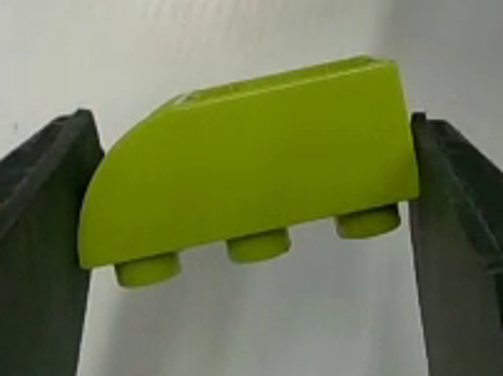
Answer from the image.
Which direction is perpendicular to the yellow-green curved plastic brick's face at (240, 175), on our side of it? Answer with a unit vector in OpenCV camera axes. x=0.00, y=0.11, z=-0.99
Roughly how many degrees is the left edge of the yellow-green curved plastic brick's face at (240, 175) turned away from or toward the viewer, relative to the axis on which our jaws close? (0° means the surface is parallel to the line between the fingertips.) Toward by 3 degrees
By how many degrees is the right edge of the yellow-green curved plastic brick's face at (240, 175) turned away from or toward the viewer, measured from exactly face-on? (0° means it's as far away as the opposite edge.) Toward by 1 degree
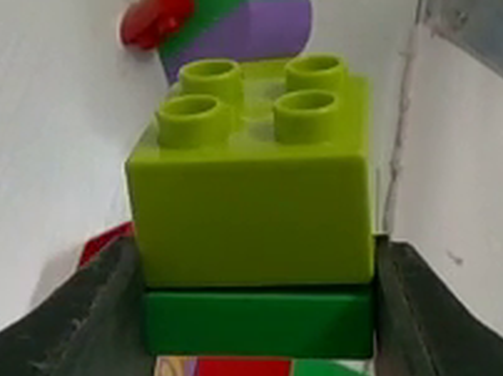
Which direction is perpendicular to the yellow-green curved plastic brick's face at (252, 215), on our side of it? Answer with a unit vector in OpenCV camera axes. x=-0.14, y=0.41, z=-0.90
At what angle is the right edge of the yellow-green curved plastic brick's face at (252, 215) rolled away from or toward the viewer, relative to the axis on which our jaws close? Toward by 5 degrees
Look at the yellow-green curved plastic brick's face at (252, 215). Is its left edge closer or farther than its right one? Farther
